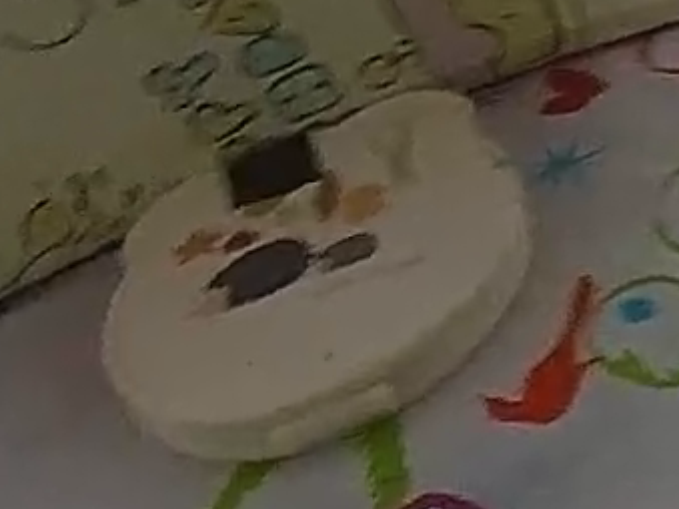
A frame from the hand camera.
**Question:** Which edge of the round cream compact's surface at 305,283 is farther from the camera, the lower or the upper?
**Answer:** upper

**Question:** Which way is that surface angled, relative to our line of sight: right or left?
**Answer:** left

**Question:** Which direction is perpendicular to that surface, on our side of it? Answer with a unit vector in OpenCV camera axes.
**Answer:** (-0.34, -0.75, -0.57)

